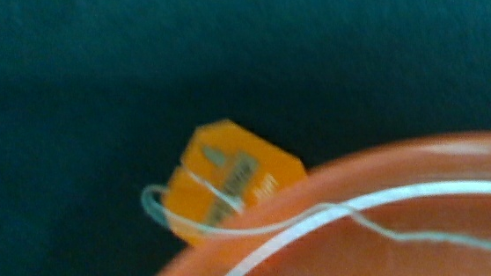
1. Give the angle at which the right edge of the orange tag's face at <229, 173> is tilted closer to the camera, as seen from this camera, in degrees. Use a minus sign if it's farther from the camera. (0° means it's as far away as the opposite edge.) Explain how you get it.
Normal (right, down, forward): [-0.09, 0.11, -0.99]
Result: 7
